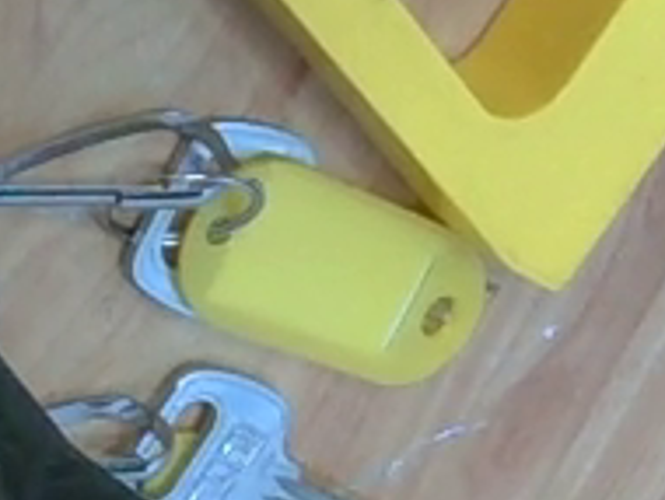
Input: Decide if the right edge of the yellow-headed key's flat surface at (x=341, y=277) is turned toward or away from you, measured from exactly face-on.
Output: Away.
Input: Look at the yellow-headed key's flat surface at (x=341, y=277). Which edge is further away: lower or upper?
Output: Lower.
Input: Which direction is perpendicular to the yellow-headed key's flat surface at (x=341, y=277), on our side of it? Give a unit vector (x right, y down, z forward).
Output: (0.57, 0.40, -0.72)
